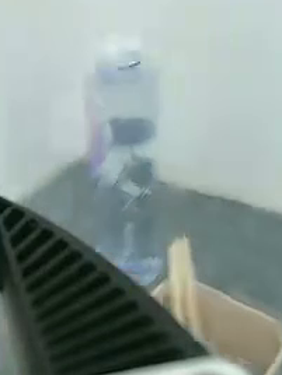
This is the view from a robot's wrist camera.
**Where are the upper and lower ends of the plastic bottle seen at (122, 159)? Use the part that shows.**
(115, 38) and (129, 285)

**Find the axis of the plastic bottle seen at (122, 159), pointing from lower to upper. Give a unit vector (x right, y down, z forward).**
[-0.03, -0.89, -0.45]

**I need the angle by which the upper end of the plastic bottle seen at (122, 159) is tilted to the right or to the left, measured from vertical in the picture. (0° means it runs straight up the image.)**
to the left by 3°

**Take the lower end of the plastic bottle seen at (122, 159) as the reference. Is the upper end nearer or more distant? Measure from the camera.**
nearer

